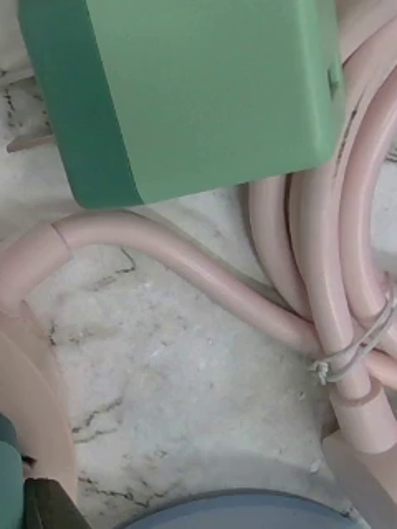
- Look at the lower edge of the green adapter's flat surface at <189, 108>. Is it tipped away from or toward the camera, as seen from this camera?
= away
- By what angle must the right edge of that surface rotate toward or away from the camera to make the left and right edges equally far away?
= turn it away from the camera by 10°
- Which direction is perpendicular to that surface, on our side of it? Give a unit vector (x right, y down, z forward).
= [-0.17, 0.44, -0.88]
